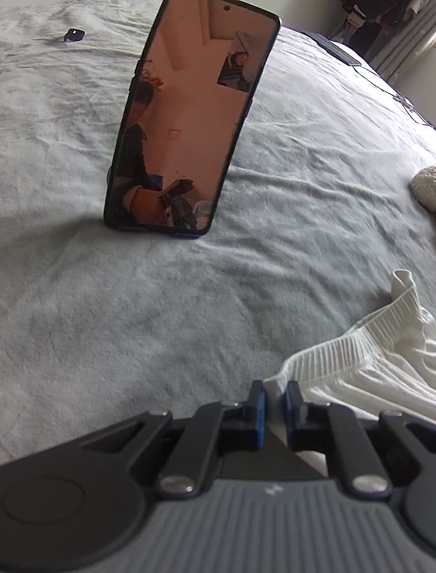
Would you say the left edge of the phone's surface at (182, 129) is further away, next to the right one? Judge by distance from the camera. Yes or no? No.
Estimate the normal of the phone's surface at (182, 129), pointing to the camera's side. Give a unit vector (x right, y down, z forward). (0.28, 0.52, -0.80)
